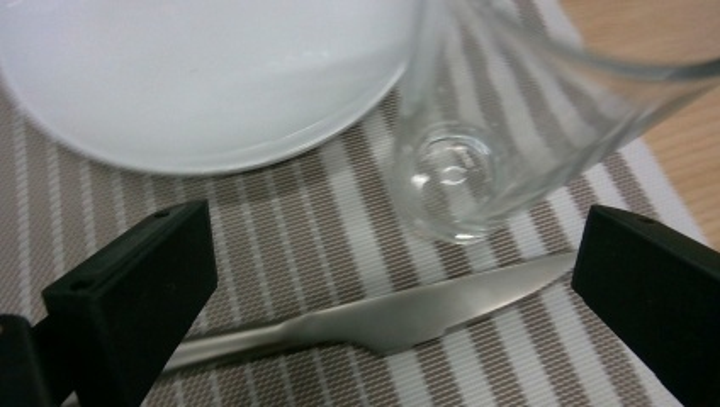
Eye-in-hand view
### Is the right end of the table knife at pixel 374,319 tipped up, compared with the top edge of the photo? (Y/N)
Y

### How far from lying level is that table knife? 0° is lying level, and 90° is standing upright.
0 degrees.

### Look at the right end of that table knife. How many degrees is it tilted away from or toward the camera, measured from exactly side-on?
6 degrees away.

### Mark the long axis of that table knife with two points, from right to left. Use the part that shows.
581,273 and 159,364

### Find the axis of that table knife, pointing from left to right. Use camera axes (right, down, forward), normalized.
[0.98, -0.18, 0.10]

